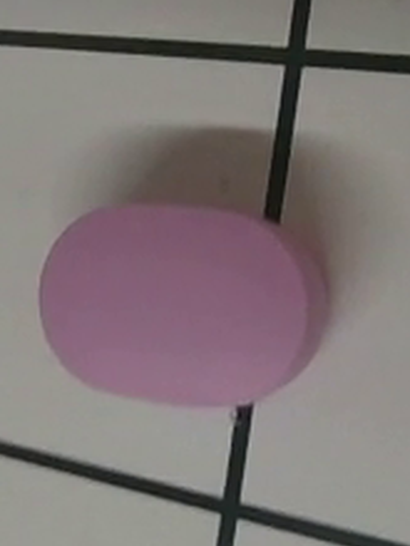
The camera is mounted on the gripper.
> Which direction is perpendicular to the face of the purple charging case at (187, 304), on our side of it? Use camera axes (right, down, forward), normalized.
(-0.36, 0.05, -0.93)
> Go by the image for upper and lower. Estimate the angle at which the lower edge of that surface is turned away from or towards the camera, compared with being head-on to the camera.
away from the camera by 5 degrees
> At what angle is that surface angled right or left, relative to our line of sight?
left by 22 degrees
